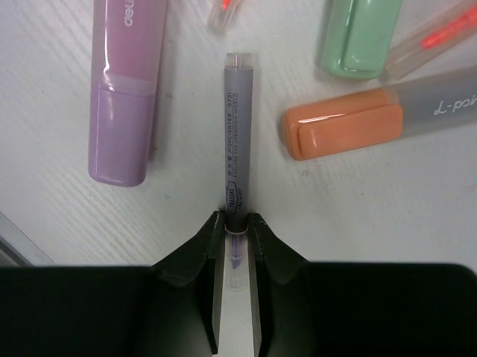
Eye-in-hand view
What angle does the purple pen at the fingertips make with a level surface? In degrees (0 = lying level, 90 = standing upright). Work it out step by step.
Ends: upper x=239, y=53; lower x=235, y=290
Axis, lower to upper (right, down, forward): (0.01, -0.88, -0.47)
Up: (0.03, 0.45, -0.89)
Result: 2°
